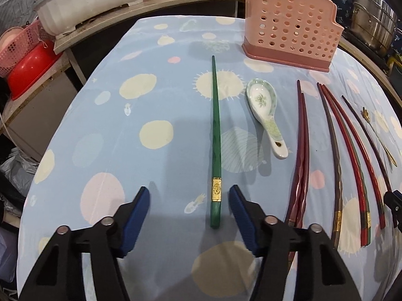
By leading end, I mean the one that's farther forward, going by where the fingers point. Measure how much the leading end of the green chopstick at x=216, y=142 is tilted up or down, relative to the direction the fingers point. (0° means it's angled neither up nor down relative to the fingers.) Up by 43 degrees.
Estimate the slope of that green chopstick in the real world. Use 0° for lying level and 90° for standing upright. 1 degree.
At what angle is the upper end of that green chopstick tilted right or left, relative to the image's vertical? Left by 1 degree.
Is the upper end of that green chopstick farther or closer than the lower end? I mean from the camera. Farther.
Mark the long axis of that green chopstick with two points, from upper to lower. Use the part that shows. x=212, y=55 and x=214, y=228
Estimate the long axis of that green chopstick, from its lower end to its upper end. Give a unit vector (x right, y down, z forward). x=0.05, y=-0.86, z=0.51
